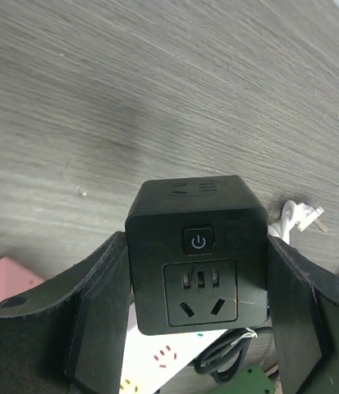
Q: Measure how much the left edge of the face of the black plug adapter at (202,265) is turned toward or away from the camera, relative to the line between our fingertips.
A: toward by 3°
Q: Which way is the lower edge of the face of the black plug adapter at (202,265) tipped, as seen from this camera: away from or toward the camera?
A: away
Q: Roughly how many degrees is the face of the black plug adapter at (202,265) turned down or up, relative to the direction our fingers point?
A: up by 40°
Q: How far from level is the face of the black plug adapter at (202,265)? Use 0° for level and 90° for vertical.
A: 29°
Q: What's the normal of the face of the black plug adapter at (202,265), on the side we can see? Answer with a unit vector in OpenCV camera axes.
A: (-0.05, 0.18, -0.98)
